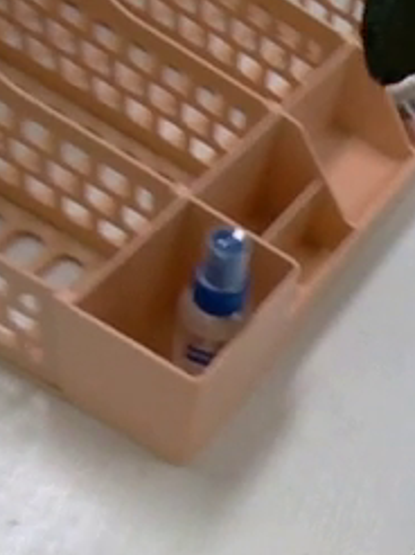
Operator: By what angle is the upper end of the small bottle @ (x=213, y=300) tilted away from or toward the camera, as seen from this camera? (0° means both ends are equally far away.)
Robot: toward by 45 degrees
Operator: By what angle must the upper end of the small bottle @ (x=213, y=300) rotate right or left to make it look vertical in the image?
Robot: turn it left by 21 degrees
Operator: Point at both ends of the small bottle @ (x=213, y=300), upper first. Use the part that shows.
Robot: (x=240, y=229) and (x=186, y=372)
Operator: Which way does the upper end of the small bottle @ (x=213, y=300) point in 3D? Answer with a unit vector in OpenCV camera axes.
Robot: [0.25, -0.68, -0.69]
